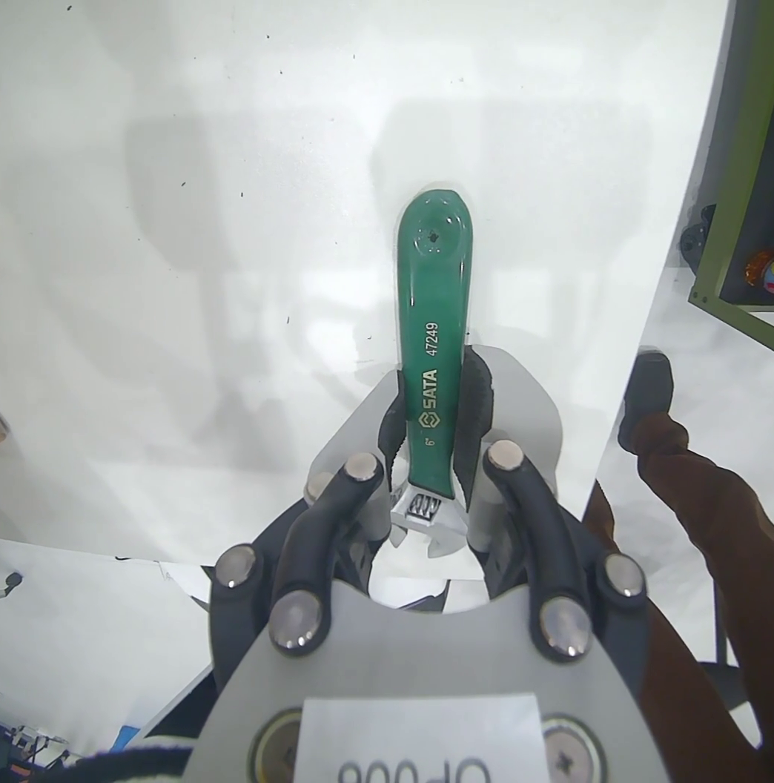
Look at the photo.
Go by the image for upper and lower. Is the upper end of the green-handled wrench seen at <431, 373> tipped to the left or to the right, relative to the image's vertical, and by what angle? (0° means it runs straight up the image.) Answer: 1° right
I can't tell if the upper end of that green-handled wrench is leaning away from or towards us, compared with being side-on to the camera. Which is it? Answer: towards
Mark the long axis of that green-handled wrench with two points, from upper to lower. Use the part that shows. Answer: <433, 189> and <428, 555>
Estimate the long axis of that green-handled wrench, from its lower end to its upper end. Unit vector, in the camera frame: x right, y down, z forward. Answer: [-0.04, -0.89, -0.45]
